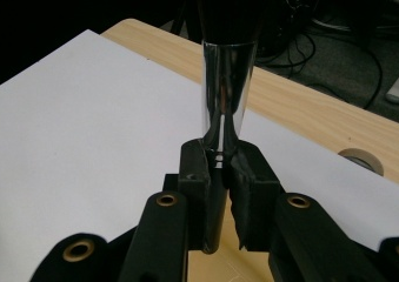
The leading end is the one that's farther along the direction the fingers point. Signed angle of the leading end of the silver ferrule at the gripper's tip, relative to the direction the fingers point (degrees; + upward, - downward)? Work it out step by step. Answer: Ends: lower (218, 167); upper (228, 41)
Axis, upper to lower (right, down, forward): [-0.01, 0.80, 0.59]
Fingers: [-0.03, -0.31, 0.95]
Result: -71
